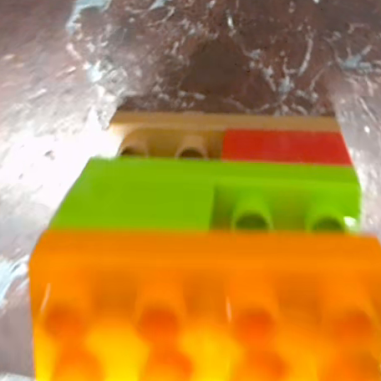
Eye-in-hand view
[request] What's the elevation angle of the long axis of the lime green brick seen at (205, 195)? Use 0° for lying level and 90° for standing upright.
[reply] 11 deg.
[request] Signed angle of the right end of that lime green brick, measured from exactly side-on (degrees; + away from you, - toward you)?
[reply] 9
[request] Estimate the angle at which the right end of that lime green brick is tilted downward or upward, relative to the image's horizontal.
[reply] 1 deg downward.
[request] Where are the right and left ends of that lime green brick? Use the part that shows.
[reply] (360, 198) and (52, 192)
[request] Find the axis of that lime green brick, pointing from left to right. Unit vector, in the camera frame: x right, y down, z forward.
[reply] [0.99, 0.02, 0.12]
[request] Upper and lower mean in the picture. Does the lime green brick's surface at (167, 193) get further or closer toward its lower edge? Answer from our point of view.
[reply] Closer.
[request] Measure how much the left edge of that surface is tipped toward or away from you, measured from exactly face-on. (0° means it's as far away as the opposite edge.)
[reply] 1 deg away from me.
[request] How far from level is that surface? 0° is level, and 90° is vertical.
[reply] 89 deg.
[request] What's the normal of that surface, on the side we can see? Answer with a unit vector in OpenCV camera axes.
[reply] [0.00, -0.88, -0.48]
